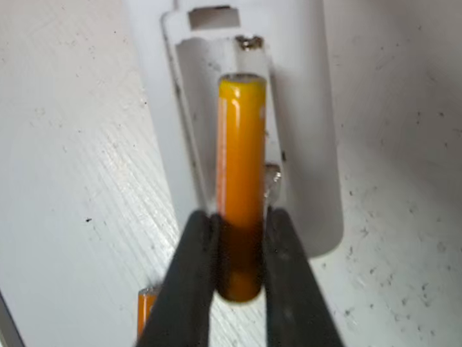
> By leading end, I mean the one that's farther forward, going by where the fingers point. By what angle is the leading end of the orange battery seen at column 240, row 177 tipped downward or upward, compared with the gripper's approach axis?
68° up
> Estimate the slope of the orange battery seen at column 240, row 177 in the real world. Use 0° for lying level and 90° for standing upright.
25°
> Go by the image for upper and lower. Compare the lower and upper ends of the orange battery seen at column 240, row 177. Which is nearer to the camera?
Upper
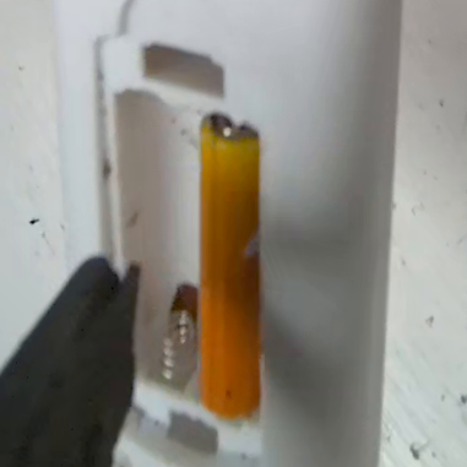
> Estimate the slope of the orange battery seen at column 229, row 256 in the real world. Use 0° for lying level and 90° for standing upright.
26°
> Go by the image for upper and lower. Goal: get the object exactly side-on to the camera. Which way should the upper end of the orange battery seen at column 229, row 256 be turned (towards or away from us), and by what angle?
Turn it 38° away from us
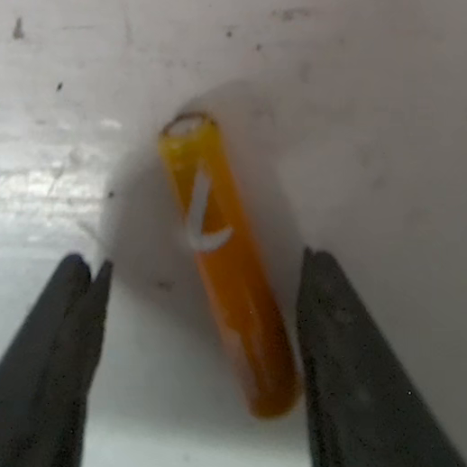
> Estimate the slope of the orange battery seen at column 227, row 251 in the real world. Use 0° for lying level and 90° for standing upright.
2°
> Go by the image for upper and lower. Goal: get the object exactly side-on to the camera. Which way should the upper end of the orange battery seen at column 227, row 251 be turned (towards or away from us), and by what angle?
Turn it 26° away from us
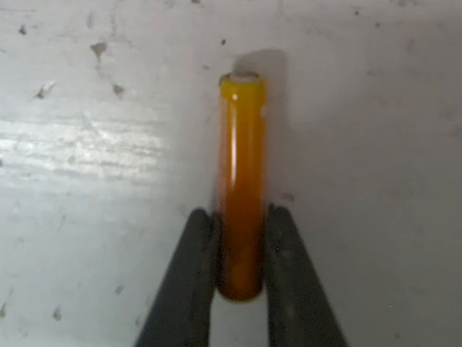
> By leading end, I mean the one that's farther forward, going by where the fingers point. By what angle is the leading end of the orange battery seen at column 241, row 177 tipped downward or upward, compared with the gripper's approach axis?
62° up
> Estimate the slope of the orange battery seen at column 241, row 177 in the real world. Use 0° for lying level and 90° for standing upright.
4°
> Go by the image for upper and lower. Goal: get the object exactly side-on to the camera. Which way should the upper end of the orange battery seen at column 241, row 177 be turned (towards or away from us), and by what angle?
Turn it 23° away from us
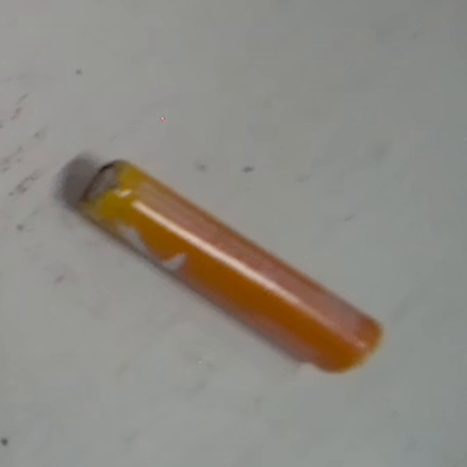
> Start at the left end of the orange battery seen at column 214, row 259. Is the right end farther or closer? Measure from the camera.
Farther
